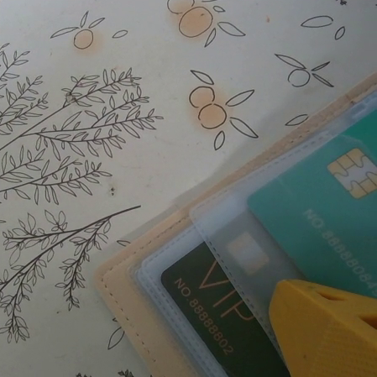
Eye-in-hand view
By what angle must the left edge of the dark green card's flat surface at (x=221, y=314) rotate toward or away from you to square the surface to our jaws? turn it toward me by 16°
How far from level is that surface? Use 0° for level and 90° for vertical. 7°
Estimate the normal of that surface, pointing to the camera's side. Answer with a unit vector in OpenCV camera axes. [-0.06, -0.04, -1.00]
